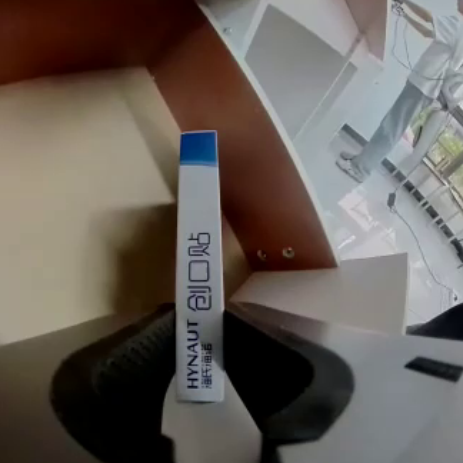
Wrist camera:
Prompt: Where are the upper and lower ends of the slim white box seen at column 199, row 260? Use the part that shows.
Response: column 197, row 130 and column 201, row 403

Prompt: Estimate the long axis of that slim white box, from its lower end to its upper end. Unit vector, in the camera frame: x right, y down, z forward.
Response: (-0.06, -0.98, 0.21)

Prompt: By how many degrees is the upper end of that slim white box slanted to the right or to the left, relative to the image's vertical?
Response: Left by 1°

